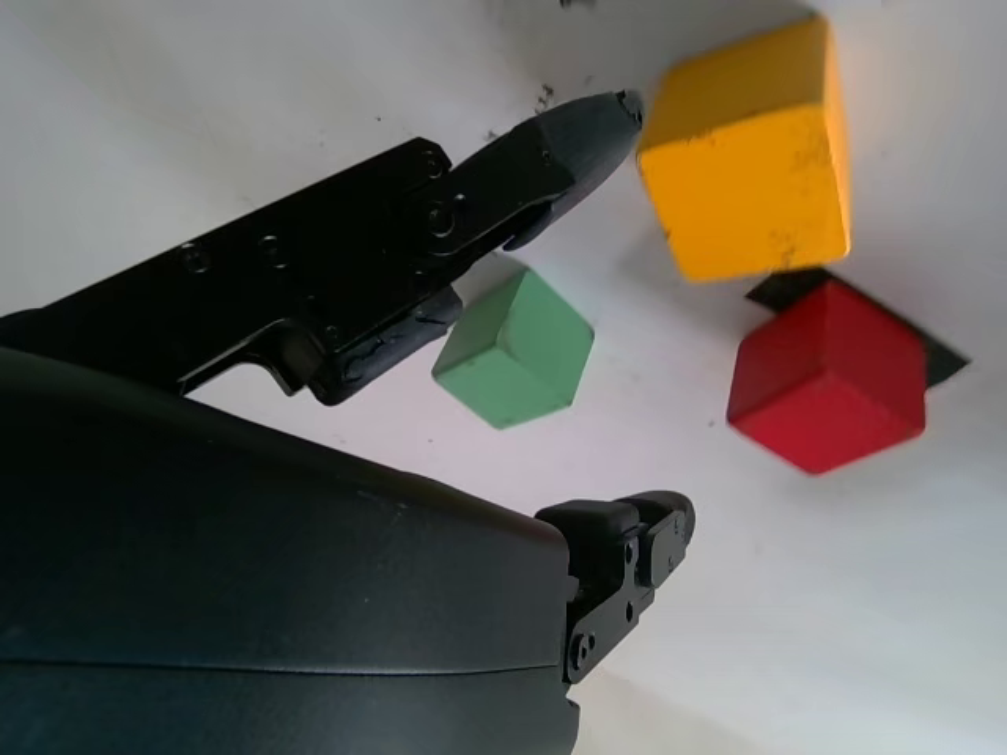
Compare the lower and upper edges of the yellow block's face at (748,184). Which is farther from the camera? lower
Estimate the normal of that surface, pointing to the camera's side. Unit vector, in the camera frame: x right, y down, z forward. x=-0.34, y=0.74, z=-0.58
